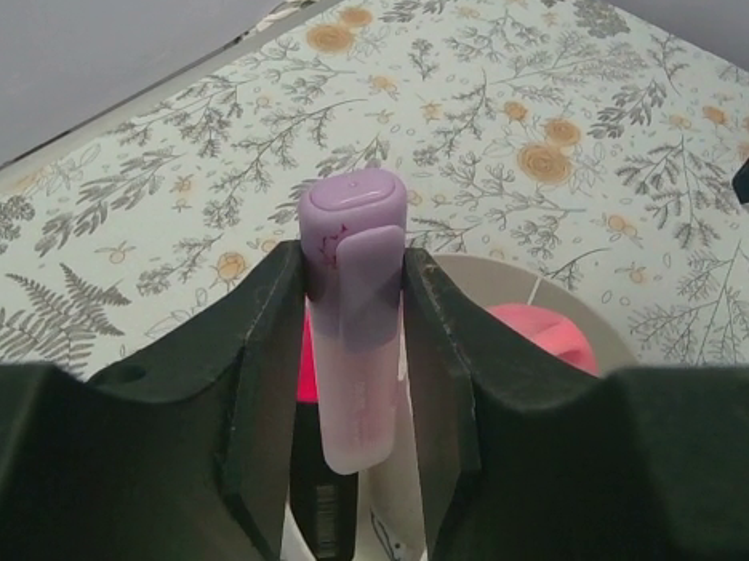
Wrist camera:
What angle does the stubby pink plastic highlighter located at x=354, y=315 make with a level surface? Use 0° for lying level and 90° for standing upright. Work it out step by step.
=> Ends: upper x=352, y=170; lower x=357, y=473
Axis, lower to upper (right, down, forward): x=0.01, y=-0.68, z=-0.73
Up: x=0.13, y=-0.53, z=-0.84
Result: 78°.
